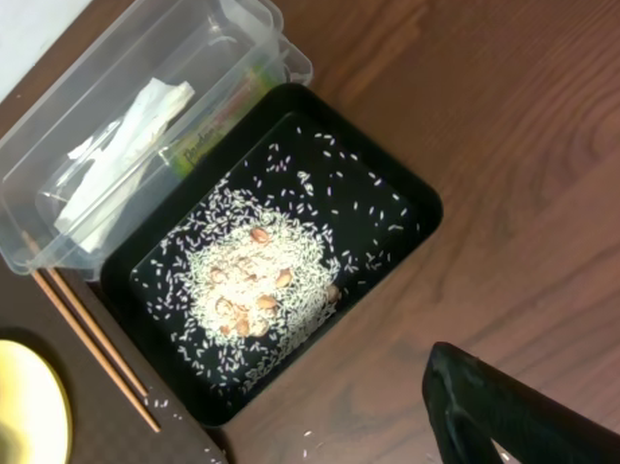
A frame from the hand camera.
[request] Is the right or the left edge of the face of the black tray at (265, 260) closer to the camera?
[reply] the right edge
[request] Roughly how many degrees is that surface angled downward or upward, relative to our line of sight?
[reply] upward by 7 degrees
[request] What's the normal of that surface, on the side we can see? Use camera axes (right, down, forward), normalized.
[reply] [-0.12, -0.17, -0.98]
